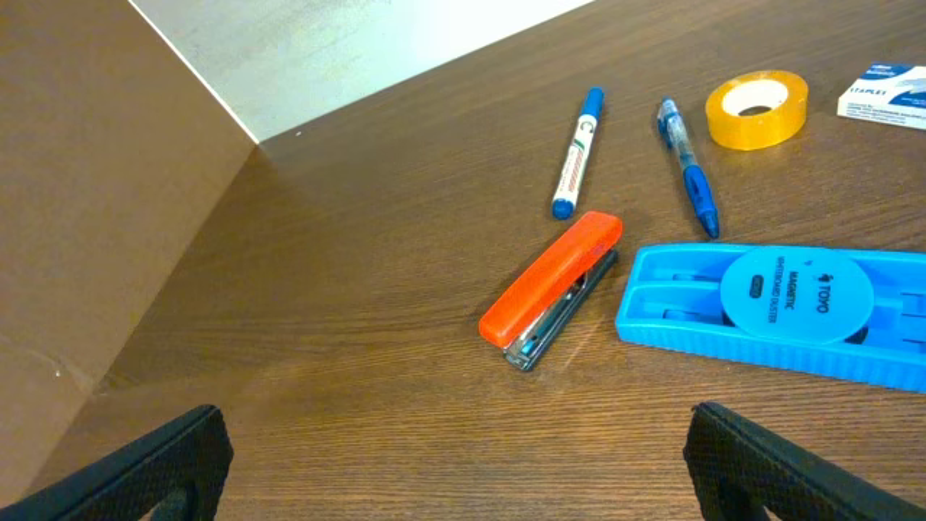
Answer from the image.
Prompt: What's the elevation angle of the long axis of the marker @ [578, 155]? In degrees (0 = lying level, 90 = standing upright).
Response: 1°

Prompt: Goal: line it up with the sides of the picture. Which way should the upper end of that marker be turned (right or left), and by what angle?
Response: turn it left by 16°

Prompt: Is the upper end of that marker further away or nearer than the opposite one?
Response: further away

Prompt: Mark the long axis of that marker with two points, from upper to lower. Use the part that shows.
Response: [598, 87] and [559, 219]

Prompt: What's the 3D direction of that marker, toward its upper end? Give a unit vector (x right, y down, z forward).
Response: (0.33, -0.78, 0.54)

